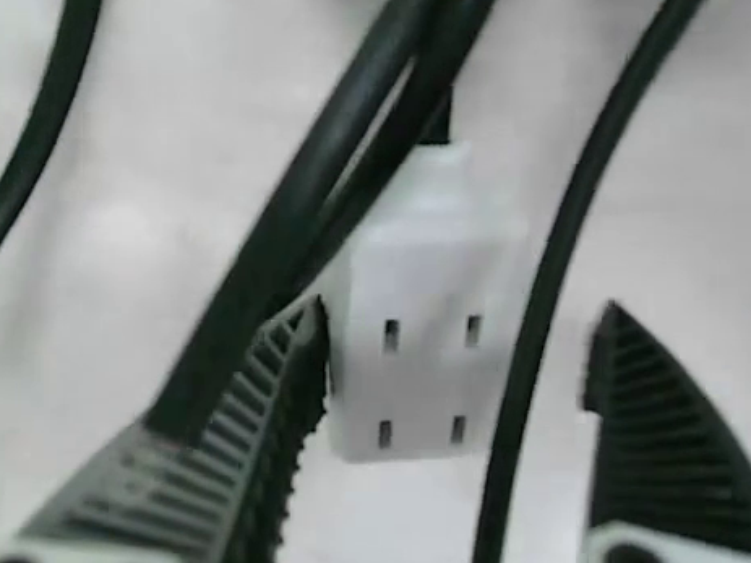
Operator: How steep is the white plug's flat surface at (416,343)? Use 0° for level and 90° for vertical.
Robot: 2 degrees
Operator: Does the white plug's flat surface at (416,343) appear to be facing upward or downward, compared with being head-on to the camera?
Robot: downward
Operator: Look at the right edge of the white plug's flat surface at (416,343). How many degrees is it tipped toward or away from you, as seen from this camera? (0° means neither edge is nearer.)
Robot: away from me by 6 degrees
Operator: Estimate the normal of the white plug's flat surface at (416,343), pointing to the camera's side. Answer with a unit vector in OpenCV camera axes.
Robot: [0.04, 0.52, -0.85]
